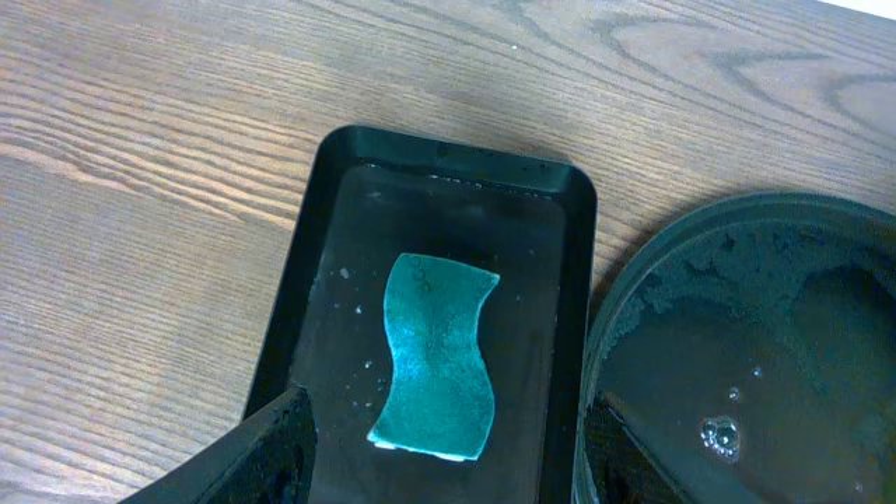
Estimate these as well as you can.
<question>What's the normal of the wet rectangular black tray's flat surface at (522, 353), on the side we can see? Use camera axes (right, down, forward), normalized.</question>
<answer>[0.06, -0.29, -0.96]</answer>
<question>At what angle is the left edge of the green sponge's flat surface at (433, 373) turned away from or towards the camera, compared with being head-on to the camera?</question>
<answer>0 deg</answer>
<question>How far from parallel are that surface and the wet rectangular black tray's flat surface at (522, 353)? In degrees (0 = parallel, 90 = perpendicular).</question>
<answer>2 deg</answer>
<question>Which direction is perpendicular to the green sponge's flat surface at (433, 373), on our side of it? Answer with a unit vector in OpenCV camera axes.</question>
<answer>[0.03, -0.31, -0.95]</answer>
